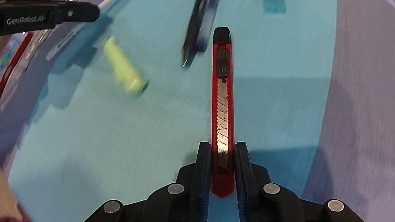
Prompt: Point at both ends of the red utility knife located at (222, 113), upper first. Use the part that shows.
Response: (223, 27) and (222, 198)

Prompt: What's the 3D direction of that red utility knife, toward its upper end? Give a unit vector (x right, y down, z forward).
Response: x=0.05, y=-0.95, z=0.32

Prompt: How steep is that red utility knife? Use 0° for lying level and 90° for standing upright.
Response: 1°

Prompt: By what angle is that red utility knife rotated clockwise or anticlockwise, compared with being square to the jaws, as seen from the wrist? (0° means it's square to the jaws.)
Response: clockwise by 1°

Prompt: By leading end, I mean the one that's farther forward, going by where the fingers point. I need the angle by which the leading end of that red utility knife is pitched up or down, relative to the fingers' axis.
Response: up by 52°

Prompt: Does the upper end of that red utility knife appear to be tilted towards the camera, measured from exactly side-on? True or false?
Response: false

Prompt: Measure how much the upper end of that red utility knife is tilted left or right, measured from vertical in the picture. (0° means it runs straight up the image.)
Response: right by 1°

